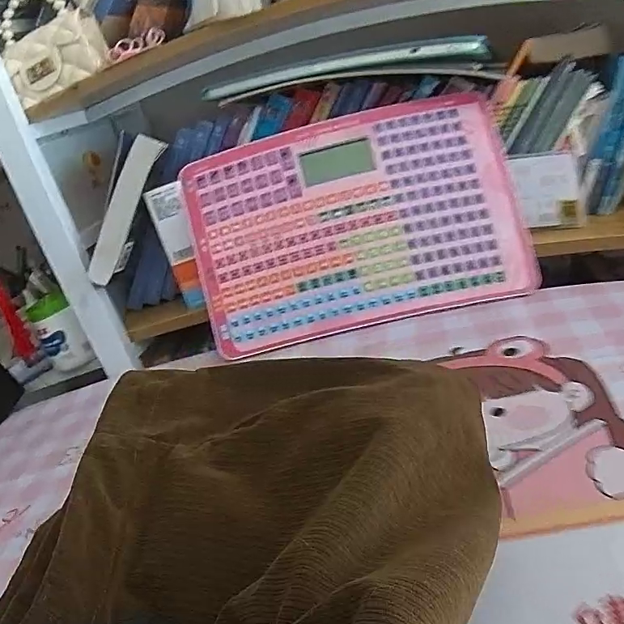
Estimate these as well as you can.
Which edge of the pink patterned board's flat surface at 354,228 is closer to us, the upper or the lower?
Lower
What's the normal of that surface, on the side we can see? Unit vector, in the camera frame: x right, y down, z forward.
x=-0.18, y=-0.08, z=-0.98
